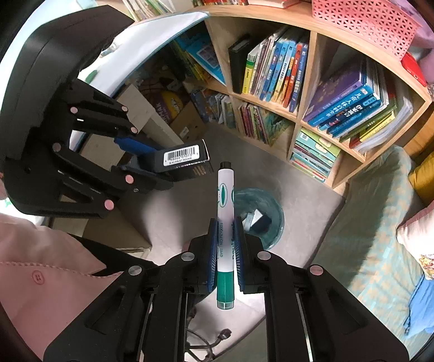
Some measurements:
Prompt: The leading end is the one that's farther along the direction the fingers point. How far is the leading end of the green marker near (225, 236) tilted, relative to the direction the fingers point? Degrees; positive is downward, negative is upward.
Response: -55

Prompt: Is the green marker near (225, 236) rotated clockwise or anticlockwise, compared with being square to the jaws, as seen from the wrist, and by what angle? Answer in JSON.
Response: {"direction": "none", "degrees": 0}

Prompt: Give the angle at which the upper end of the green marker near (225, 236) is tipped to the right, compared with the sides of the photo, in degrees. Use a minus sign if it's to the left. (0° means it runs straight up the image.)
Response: 0

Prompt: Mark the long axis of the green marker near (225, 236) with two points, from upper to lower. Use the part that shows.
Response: (225, 161) and (225, 310)

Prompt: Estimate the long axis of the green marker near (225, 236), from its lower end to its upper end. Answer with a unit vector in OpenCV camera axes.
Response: (0.02, -0.94, 0.35)

